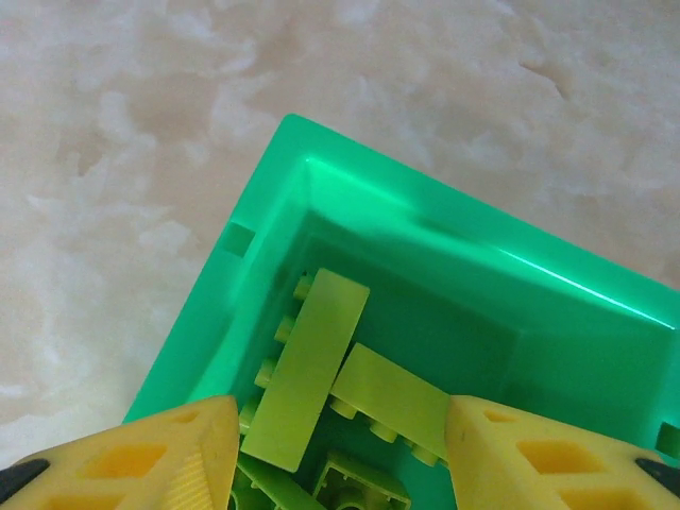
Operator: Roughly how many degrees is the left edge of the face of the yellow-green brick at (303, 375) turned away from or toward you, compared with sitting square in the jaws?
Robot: Toward me by 1°
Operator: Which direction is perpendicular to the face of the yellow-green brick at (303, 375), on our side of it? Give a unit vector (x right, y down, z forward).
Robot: [0.02, -0.18, -0.98]
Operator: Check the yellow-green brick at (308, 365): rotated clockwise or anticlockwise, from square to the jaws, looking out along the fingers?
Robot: Clockwise
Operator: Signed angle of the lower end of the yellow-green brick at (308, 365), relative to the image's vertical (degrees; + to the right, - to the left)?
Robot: -23
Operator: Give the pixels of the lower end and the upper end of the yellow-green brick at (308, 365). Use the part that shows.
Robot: (267, 462) and (344, 277)
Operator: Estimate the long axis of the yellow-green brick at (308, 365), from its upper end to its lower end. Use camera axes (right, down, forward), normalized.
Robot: [-0.39, 0.90, -0.18]
